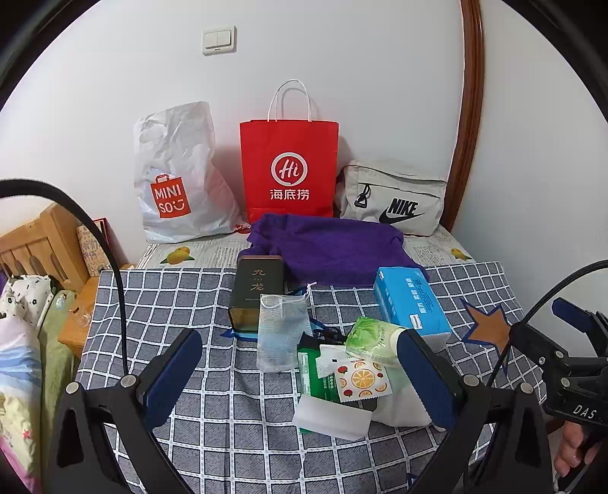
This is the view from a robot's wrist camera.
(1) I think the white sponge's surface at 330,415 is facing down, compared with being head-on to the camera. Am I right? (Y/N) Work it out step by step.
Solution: Normal (right, down, forward): [0.06, -0.76, -0.64]
Result: N
